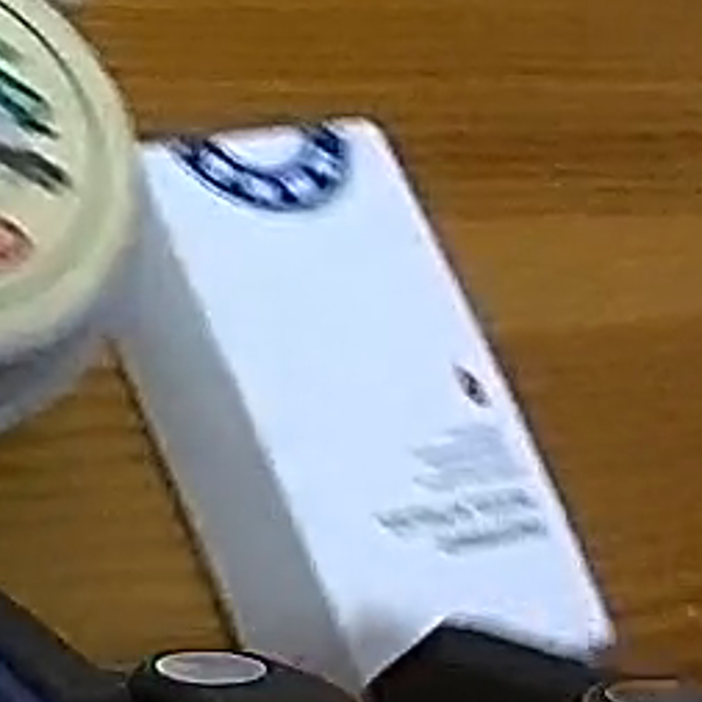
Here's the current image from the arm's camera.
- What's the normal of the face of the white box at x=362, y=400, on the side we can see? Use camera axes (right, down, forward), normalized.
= [0.41, -0.52, -0.75]
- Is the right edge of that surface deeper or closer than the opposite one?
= Deeper
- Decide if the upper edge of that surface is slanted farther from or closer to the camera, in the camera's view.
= Farther from the camera
